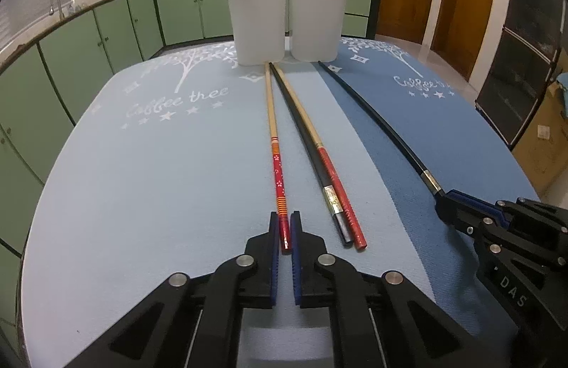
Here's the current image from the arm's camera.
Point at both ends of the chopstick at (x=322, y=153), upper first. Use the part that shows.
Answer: (x=274, y=61) and (x=365, y=248)
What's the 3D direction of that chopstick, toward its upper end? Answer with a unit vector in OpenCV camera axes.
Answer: (-0.24, -0.80, 0.55)
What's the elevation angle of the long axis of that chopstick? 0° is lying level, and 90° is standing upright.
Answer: 0°
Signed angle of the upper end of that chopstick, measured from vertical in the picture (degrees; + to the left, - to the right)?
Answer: 26
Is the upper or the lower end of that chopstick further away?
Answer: the upper end
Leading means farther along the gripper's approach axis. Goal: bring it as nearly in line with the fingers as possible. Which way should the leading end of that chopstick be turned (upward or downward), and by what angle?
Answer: turn it 34° downward
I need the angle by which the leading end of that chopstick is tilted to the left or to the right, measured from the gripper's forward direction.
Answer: 17° to the left
